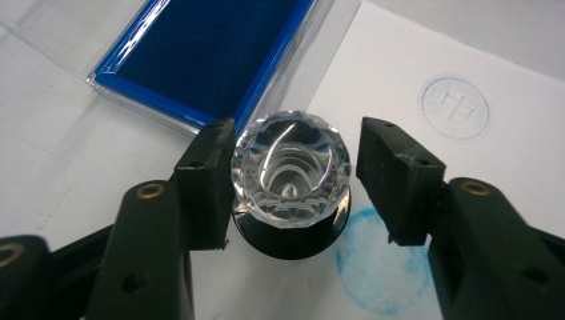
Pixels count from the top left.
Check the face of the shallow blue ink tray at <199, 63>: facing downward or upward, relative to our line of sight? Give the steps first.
Normal (right, down, forward): [0.04, -0.28, -0.96]
Result: up

